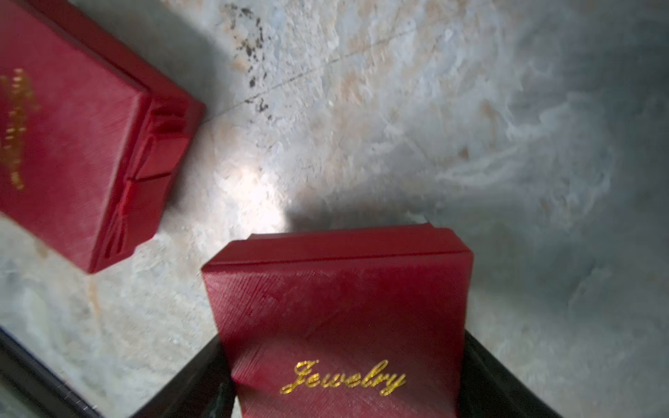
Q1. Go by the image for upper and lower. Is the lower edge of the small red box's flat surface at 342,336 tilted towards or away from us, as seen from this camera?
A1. away from us

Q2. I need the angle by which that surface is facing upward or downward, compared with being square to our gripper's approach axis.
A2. 12° upward

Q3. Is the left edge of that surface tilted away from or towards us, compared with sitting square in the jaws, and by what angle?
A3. 1° away from us

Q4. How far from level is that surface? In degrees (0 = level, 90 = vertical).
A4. 8°

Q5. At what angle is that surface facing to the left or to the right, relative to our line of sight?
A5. 1° to the left

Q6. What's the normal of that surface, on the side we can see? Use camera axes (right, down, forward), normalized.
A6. (-0.05, 0.25, -0.97)

